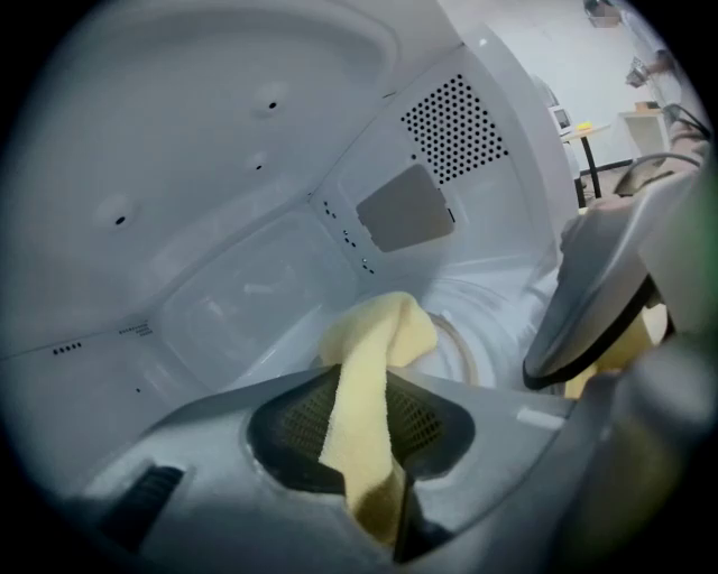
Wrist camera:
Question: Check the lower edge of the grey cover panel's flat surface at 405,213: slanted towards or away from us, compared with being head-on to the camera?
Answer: Away.

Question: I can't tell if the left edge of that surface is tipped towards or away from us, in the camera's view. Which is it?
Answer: Away.

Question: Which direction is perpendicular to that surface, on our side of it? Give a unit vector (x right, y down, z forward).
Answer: (-0.63, 0.62, -0.47)

